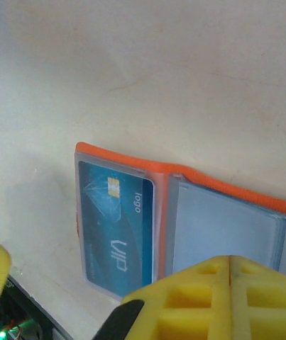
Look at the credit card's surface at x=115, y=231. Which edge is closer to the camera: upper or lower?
The upper edge.

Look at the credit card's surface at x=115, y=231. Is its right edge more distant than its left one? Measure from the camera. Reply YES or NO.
NO

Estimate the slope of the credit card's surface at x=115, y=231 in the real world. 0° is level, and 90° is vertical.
5 degrees.

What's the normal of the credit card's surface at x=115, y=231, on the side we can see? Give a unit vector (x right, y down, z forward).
[-0.67, 0.26, -0.69]

